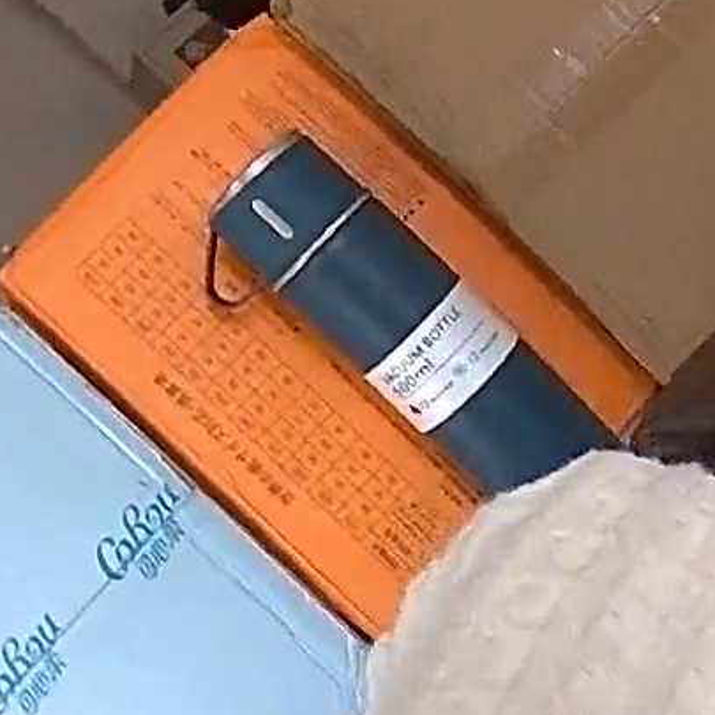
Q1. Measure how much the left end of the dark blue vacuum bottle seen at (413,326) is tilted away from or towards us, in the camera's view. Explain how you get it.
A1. Ends: left (247,168); right (574,488)
Axis, right to left (right, down, forward): (-0.72, -0.70, -0.07)
Result: towards by 5 degrees

